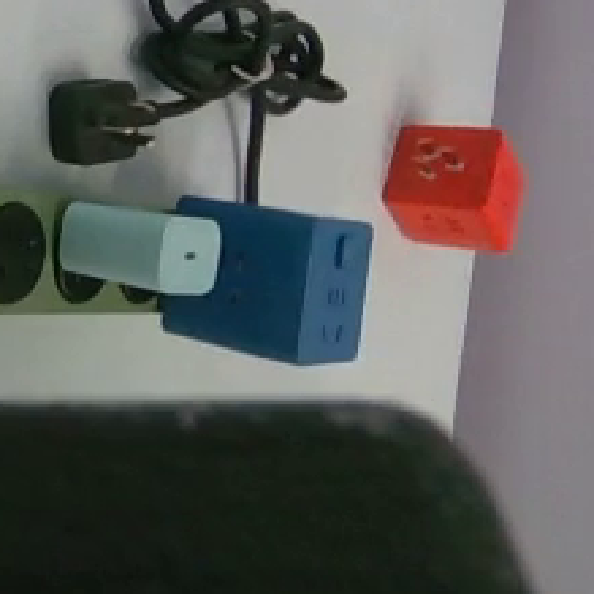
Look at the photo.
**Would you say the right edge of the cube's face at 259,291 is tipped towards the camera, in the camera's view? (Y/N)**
Y

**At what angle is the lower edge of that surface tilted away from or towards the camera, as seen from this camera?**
0°

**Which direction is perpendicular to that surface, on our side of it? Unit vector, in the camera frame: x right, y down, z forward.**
x=-0.40, y=0.00, z=-0.92

